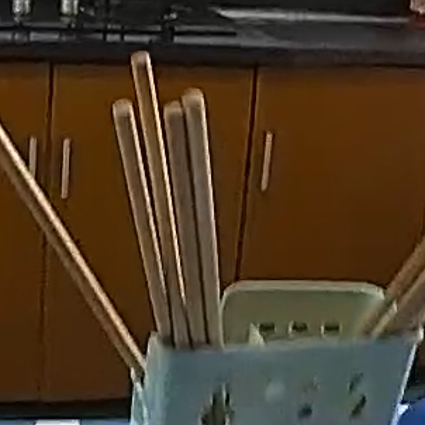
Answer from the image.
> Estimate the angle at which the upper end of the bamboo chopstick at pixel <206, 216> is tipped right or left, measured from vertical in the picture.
5 degrees left.
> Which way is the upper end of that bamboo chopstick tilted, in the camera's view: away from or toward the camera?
Toward.
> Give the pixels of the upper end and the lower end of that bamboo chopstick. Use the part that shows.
<194, 89> and <215, 344>
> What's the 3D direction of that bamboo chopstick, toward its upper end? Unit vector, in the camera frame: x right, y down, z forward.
(-0.06, -0.73, -0.68)
